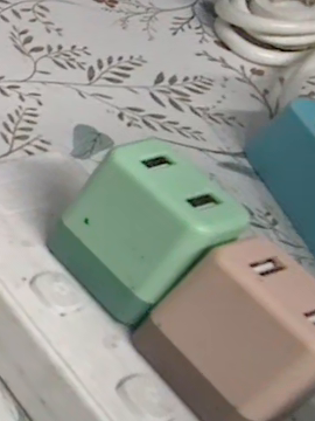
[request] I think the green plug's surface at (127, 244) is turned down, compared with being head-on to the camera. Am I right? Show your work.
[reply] Normal (right, down, forward): x=-0.55, y=0.22, z=-0.81
Result: yes
